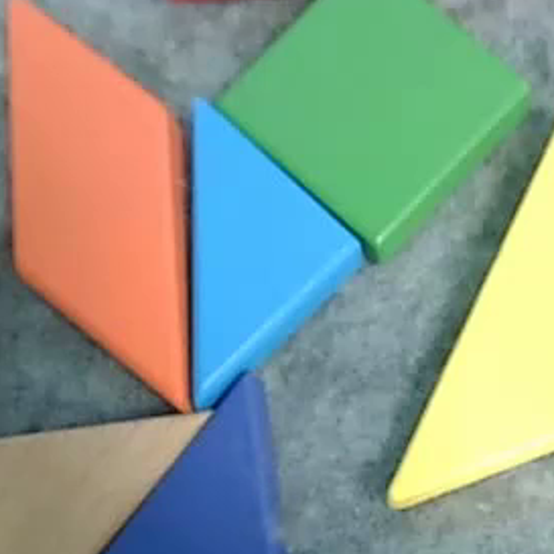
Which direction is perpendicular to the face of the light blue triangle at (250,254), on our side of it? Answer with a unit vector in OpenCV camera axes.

[-0.22, -0.37, -0.90]

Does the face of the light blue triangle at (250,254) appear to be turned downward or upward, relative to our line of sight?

Upward

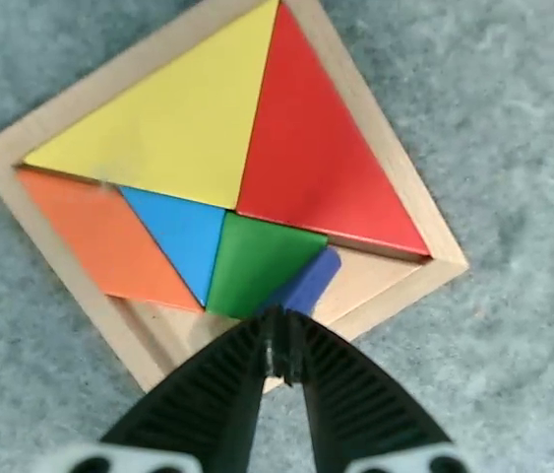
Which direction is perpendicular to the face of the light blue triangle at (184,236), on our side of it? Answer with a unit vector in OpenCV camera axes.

[-0.03, 0.15, -0.99]

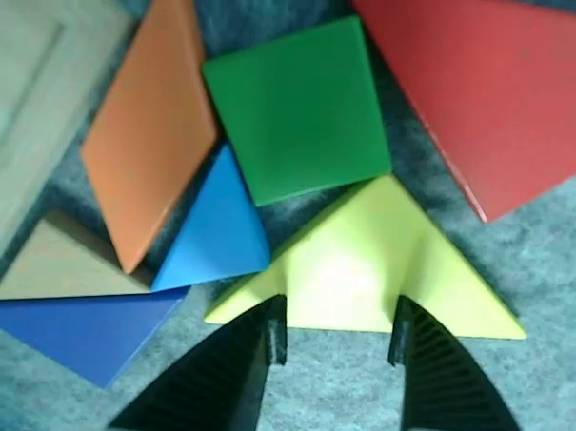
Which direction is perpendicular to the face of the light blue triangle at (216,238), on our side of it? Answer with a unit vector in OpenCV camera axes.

[-0.13, 0.51, -0.85]

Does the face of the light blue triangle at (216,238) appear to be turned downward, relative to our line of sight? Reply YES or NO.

YES

